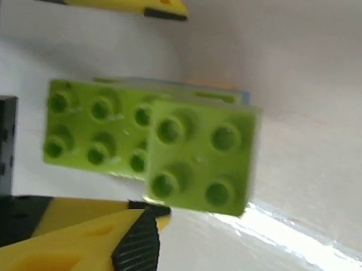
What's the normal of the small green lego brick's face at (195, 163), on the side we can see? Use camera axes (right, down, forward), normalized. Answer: x=-0.29, y=0.19, z=-0.94
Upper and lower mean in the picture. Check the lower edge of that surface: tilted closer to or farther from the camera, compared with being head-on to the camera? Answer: farther from the camera
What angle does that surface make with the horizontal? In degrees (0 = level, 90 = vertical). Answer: 4 degrees
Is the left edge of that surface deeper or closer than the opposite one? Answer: deeper
